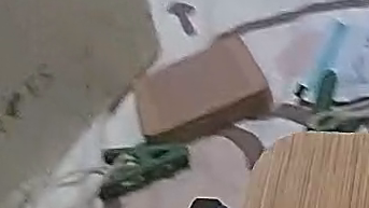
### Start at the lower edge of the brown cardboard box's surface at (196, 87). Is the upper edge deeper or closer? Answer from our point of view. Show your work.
Normal (right, down, forward): [-0.35, -0.75, -0.56]
Result: Deeper.

